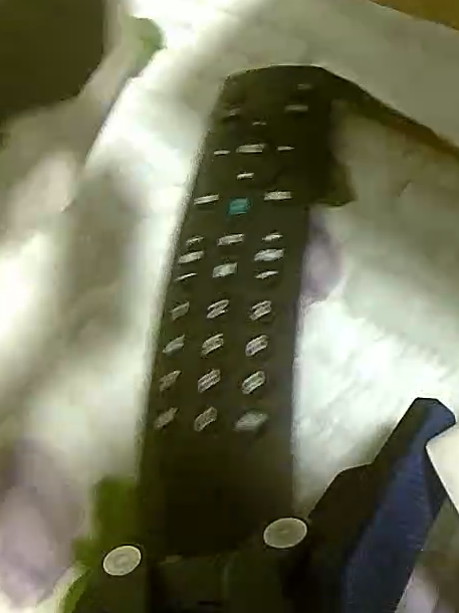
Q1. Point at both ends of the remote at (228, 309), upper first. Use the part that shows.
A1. (292, 59) and (210, 564)

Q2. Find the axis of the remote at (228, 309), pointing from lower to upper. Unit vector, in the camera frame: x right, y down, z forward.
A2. x=0.18, y=-0.88, z=0.43

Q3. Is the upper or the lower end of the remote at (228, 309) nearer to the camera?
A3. the lower end

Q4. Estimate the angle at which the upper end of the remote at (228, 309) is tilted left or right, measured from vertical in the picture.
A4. 9° right

